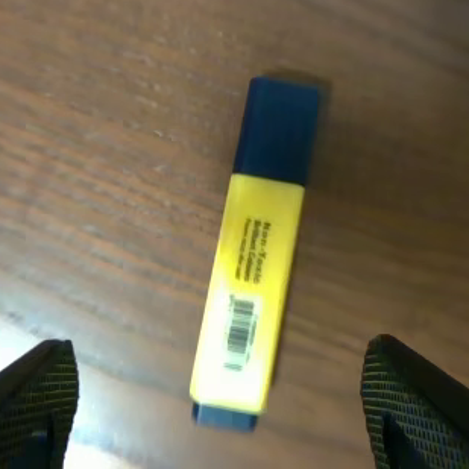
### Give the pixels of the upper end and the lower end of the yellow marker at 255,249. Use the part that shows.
287,81 and 220,428

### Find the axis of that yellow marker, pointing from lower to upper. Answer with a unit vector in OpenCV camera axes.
(0.19, -0.98, -0.04)

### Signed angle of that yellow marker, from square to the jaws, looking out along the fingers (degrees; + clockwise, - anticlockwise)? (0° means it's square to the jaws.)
12

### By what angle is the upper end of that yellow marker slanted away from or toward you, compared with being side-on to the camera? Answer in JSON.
{"direction": "toward", "degrees": 4}

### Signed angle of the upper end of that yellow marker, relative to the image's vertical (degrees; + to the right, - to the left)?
11

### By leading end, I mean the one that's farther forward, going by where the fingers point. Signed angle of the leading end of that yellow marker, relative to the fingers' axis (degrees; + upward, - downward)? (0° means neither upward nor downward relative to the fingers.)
64

